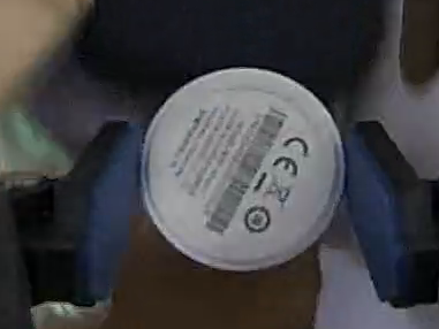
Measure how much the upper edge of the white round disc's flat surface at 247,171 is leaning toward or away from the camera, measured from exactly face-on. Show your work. Normal (right, down, forward): (-0.01, -0.08, -1.00)
Result: 4 deg away
